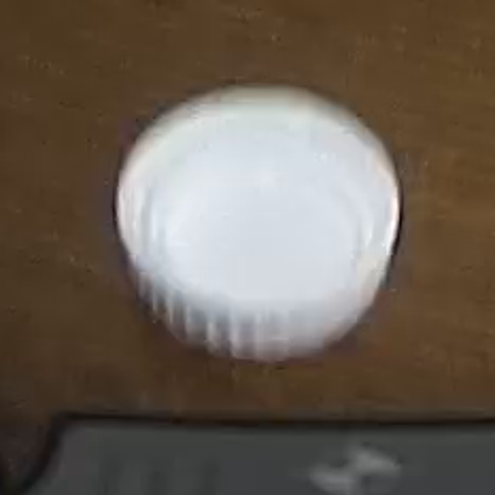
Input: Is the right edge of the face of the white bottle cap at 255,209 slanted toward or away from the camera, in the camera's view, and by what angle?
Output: Toward the camera by 2°.
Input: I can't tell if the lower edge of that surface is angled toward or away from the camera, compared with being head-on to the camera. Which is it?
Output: Toward the camera.
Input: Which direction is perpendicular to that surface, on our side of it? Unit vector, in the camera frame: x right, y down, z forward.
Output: (-0.04, -0.53, -0.85)
